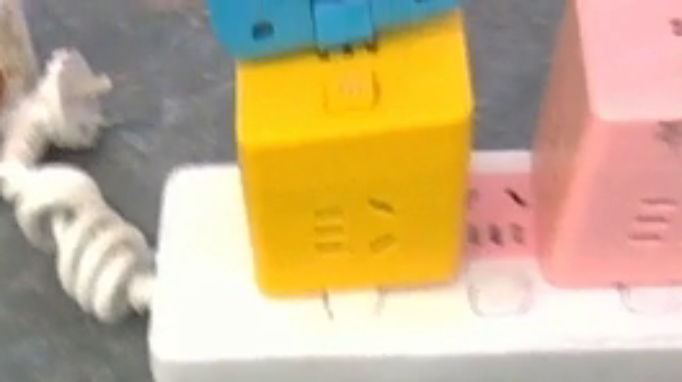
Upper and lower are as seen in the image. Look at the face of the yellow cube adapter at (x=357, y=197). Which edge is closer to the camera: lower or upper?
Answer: Upper.
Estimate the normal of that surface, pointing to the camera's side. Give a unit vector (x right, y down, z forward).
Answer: [0.07, 0.69, -0.72]
